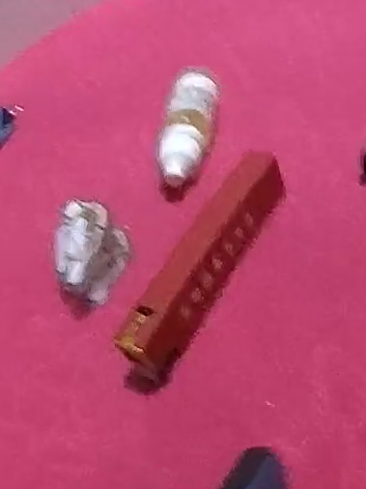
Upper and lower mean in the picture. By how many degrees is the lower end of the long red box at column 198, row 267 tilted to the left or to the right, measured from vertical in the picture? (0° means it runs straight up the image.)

to the left by 33°

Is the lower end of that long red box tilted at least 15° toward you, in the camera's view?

yes

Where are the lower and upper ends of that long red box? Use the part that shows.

column 129, row 383 and column 275, row 156

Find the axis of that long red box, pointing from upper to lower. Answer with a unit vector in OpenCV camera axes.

x=-0.52, y=0.73, z=-0.43

